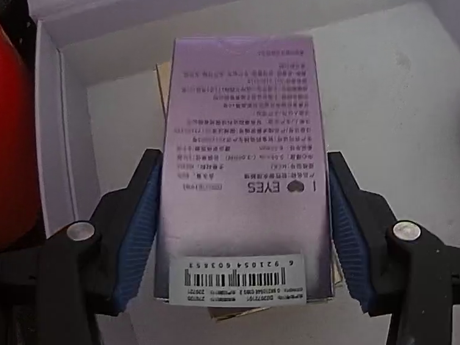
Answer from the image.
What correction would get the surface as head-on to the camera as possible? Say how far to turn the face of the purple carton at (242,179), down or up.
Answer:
Turn it down by 16 degrees
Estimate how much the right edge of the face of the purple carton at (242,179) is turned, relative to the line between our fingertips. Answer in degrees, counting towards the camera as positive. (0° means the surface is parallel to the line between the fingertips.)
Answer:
1
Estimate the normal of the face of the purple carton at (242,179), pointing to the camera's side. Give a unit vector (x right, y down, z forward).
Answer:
x=-0.02, y=-0.29, z=-0.96
